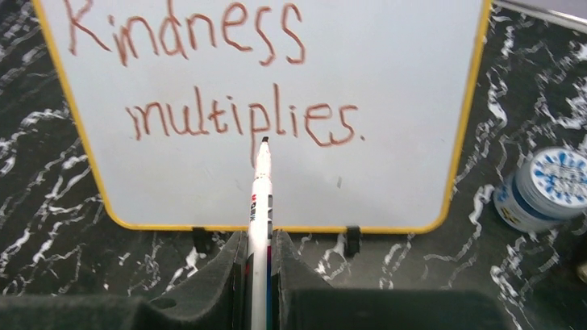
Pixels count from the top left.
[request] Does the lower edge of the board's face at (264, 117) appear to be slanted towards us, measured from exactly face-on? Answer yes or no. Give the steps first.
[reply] Normal (right, down, forward): (-0.07, 0.42, -0.90)
Result: No.
